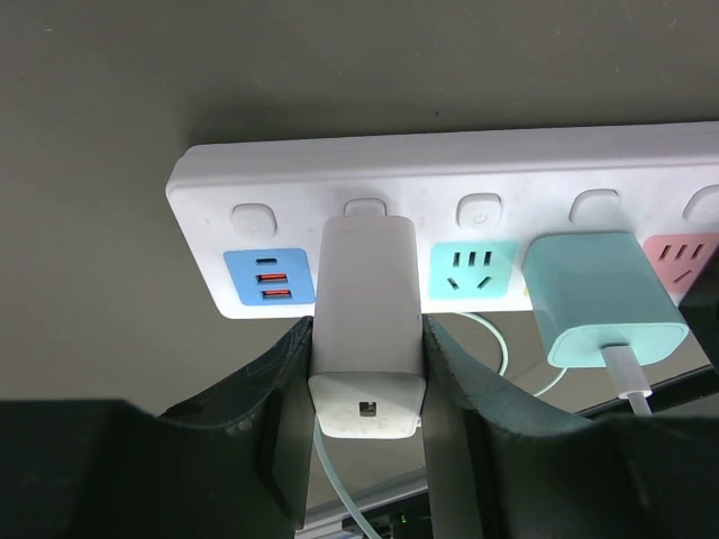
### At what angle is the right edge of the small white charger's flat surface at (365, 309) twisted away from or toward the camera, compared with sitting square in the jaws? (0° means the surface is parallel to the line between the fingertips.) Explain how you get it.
Normal (right, down, forward): [-0.04, -0.60, -0.80]
Line between the fingertips: [1.00, 0.00, -0.03]
Result: 0°

